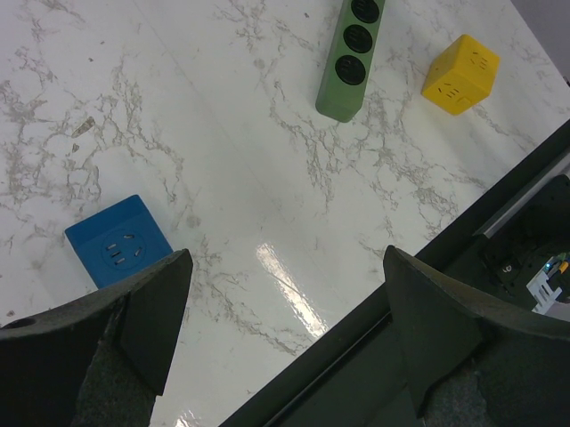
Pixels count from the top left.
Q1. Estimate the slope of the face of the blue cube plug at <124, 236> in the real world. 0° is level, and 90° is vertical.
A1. 1 deg.

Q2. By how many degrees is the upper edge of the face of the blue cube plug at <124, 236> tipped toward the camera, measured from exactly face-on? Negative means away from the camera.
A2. -8

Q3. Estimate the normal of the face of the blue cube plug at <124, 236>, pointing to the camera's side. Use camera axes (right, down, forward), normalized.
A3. [0.26, -0.19, -0.95]

